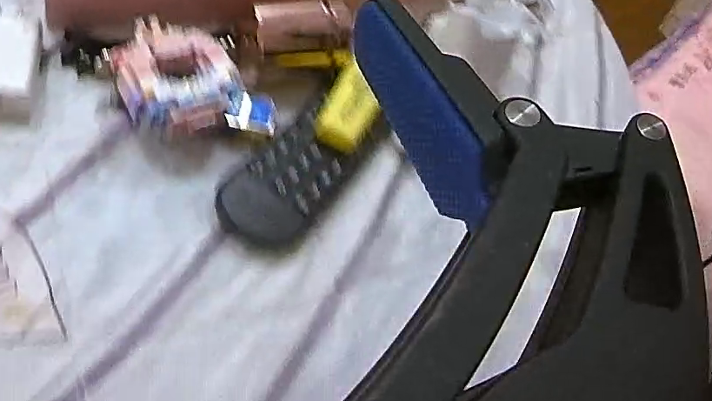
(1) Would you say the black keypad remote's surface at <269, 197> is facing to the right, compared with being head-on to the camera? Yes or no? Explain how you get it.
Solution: Normal (right, down, forward): x=0.34, y=-0.43, z=-0.84
Result: yes
